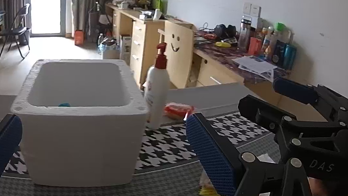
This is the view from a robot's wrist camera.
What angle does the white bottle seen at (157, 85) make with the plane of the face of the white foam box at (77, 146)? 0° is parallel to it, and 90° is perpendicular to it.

14 degrees

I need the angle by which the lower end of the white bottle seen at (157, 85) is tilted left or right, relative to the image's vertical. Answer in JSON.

{"direction": "left", "degrees": 6}

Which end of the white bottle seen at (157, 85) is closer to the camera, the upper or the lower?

the upper end

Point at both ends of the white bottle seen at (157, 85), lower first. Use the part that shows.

(152, 129) and (161, 42)

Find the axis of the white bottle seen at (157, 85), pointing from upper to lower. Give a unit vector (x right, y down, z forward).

[-0.11, 0.95, 0.30]

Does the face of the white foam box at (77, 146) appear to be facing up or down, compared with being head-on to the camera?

down

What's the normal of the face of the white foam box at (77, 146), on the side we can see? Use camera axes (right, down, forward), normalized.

[0.40, 0.54, -0.75]

